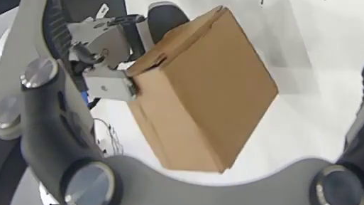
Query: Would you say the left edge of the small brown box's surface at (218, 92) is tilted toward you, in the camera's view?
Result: yes
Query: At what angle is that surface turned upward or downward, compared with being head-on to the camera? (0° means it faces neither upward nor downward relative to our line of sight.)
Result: 3 degrees downward
